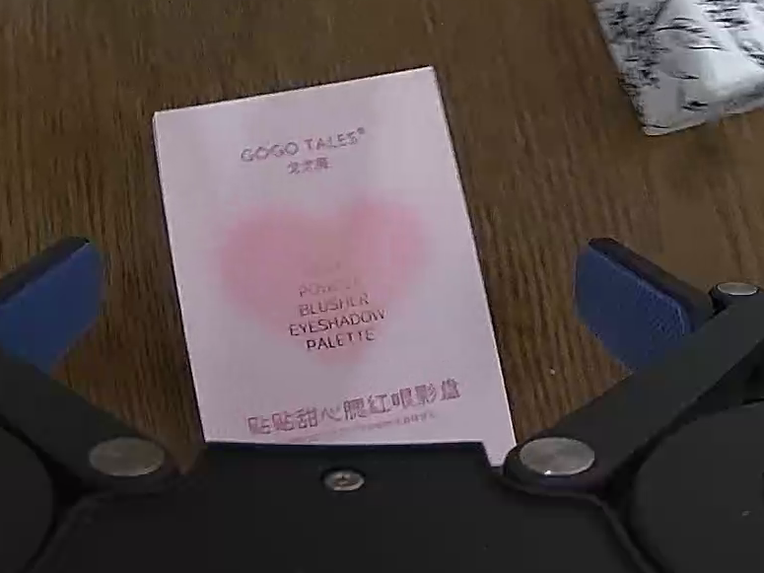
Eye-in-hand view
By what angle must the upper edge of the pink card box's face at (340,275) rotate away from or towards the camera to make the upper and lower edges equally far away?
turn it 4° towards the camera

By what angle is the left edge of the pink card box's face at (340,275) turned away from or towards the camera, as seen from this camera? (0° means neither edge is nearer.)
4° towards

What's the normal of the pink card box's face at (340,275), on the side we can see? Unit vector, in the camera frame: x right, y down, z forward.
x=0.12, y=-0.06, z=-0.99

